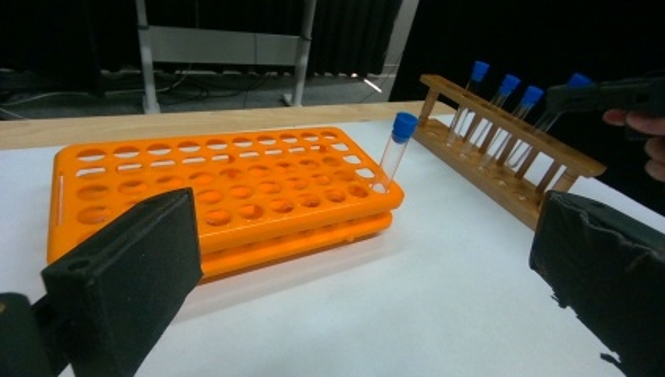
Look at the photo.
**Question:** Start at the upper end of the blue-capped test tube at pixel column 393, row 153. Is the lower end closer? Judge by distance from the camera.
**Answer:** no

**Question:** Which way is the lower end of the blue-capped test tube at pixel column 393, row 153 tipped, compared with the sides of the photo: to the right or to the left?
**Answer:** to the left

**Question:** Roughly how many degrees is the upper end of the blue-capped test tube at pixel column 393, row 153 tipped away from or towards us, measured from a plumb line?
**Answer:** towards us by 5 degrees

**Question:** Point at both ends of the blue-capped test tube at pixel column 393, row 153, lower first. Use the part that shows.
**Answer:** column 379, row 192 and column 408, row 113

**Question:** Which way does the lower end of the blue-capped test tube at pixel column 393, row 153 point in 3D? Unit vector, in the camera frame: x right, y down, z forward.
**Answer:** (-0.18, 0.74, 0.65)

